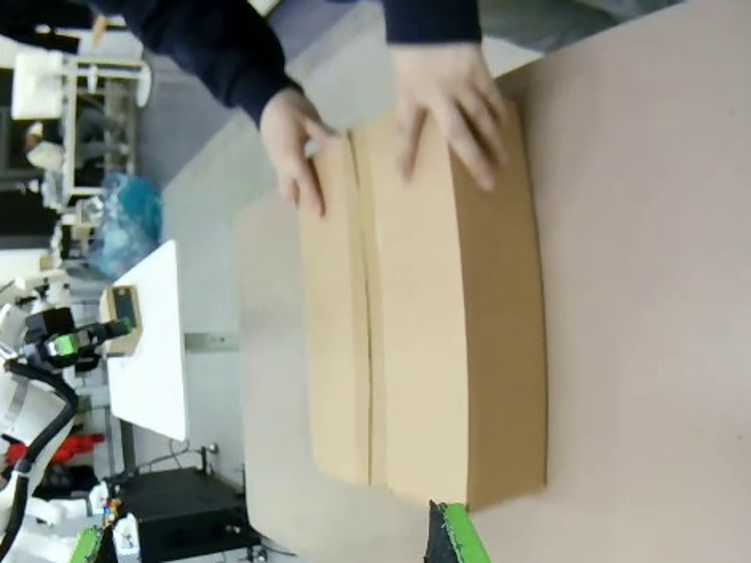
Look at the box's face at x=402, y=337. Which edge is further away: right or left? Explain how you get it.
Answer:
Normal (right, down, forward): [-0.81, -0.01, -0.59]
Result: The left edge
